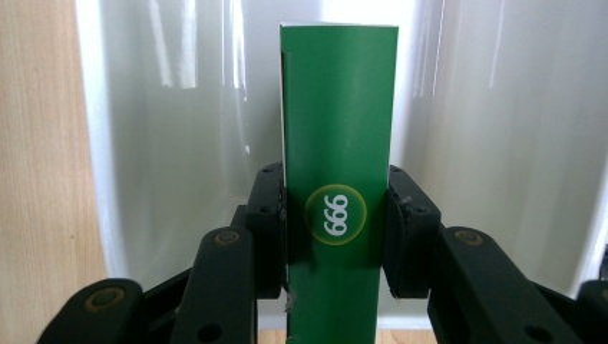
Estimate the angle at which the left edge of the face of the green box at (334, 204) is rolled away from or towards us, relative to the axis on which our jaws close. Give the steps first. Normal (right, down, forward): [0.02, 0.22, -0.98]
Line between the fingertips: [1.00, 0.01, 0.01]
Result: towards us by 1°
